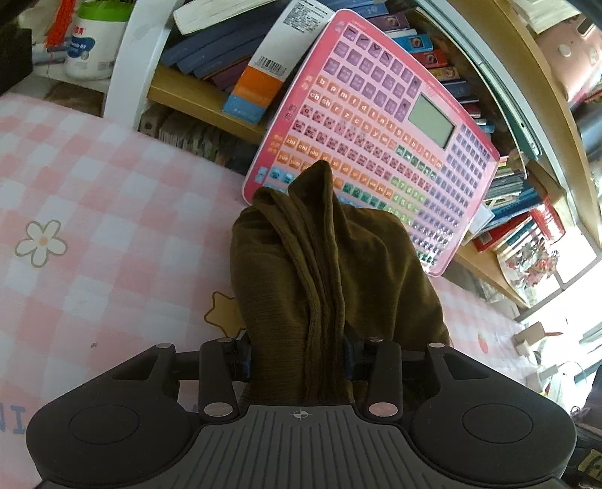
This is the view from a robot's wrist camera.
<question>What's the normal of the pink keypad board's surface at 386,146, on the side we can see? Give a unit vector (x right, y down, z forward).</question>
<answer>[0.32, 0.42, -0.85]</answer>
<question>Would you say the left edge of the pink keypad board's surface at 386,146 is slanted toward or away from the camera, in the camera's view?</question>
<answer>Toward the camera</answer>
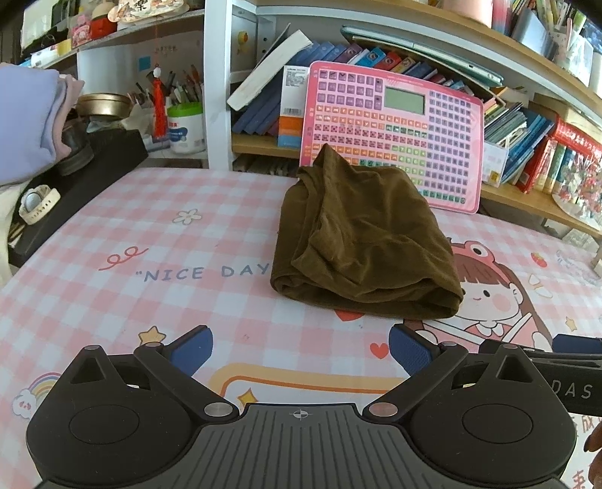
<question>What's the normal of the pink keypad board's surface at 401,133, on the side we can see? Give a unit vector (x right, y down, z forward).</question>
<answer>[-0.02, 0.19, -0.98]</answer>
